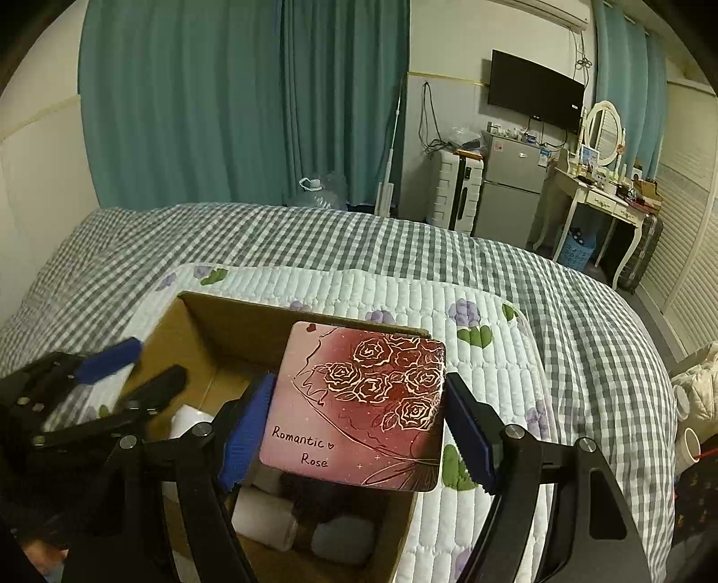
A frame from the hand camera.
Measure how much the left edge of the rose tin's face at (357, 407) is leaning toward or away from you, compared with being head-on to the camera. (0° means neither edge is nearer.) 2° away
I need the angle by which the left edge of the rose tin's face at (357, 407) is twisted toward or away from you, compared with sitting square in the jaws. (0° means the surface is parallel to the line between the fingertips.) 2° away
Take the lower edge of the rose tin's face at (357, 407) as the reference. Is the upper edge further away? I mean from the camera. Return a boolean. True
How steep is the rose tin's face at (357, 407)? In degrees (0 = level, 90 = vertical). 8°
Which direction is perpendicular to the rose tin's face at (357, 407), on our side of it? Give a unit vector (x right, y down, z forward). (-0.03, -0.61, -0.79)
